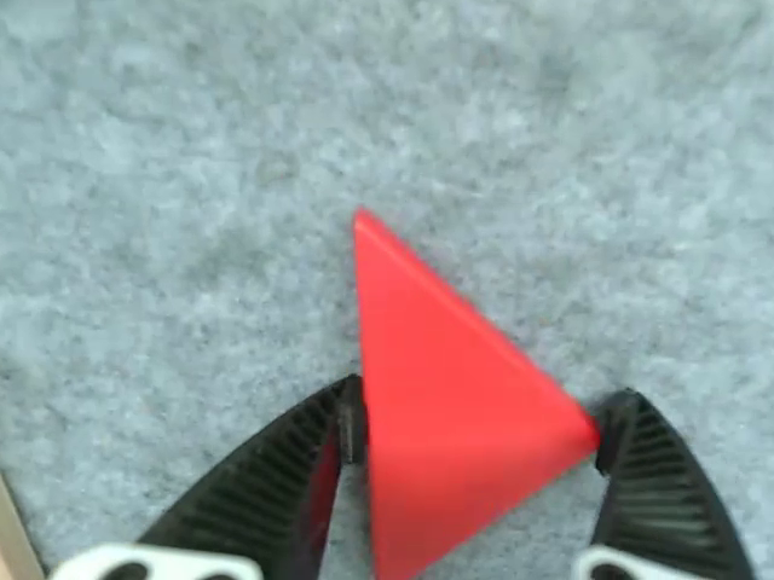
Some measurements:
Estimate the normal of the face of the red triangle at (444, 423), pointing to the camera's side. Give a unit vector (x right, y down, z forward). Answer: x=-0.05, y=0.36, z=-0.93
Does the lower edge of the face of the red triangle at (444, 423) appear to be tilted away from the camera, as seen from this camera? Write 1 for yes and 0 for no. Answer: 1
